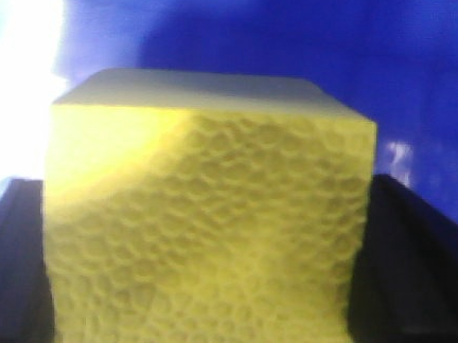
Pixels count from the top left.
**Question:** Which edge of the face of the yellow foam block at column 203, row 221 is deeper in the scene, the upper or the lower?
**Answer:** the lower edge

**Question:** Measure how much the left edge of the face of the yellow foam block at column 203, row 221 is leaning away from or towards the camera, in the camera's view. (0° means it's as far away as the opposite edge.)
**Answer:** towards the camera by 7°

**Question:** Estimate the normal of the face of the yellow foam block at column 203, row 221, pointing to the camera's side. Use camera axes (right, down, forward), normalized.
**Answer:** x=0.16, y=0.25, z=-0.96

